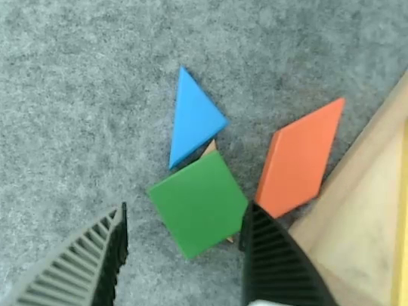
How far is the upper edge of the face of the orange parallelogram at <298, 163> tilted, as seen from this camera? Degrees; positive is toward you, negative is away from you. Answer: 0
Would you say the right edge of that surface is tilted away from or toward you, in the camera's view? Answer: away from me
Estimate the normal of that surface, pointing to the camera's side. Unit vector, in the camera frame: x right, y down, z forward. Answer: x=0.13, y=-0.04, z=-0.99
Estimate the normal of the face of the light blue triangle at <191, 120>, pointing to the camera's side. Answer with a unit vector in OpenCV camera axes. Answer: x=0.13, y=-0.08, z=-0.99
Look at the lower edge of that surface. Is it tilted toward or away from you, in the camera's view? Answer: toward me
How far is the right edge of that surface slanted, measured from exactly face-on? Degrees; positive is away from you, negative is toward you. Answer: 5
